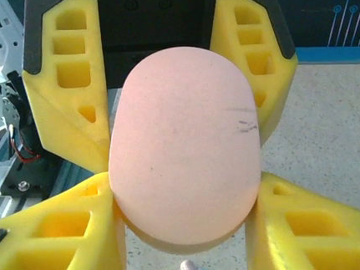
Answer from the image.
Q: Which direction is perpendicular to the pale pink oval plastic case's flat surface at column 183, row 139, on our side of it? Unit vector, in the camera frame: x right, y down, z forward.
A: [0.04, -0.34, -0.94]
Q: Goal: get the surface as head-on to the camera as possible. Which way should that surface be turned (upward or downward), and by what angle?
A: Turn it downward by 19°
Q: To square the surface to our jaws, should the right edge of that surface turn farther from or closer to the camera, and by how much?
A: Turn it closer to the camera by 4°
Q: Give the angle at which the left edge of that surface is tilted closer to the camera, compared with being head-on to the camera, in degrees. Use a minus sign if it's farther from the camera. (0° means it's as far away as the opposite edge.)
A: 3
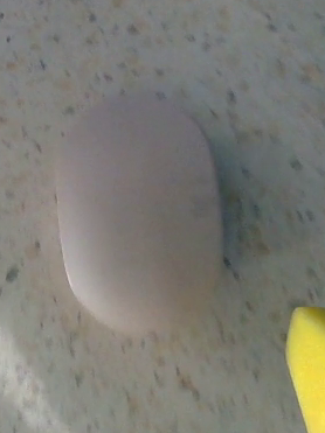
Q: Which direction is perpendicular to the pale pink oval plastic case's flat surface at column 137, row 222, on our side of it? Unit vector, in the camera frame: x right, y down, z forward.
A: [-0.12, 0.09, -0.99]
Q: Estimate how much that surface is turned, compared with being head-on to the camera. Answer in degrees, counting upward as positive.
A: -6
